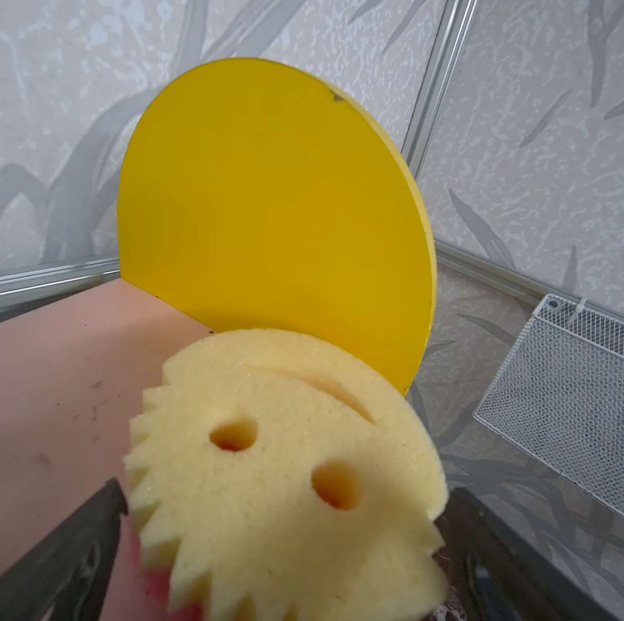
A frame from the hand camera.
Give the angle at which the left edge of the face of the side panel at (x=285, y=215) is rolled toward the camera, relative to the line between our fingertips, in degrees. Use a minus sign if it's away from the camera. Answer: -30
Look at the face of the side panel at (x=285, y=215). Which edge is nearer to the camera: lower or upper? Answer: Upper.
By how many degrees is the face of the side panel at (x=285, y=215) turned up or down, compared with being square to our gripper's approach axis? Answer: Up by 1 degree.
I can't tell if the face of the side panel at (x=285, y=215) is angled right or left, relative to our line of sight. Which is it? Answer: Left.
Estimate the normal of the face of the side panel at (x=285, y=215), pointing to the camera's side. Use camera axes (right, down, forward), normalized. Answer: (-0.42, 0.38, -0.82)
